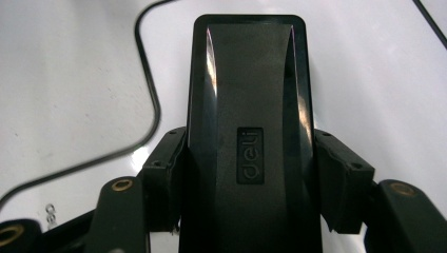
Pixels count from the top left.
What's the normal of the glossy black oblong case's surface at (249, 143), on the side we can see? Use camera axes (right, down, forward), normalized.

[-0.05, -0.22, -0.97]

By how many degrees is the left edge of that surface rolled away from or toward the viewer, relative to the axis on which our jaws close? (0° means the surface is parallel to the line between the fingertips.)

3° away.

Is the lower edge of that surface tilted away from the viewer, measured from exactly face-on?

No.

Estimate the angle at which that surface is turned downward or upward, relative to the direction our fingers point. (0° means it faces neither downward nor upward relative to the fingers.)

31° up.

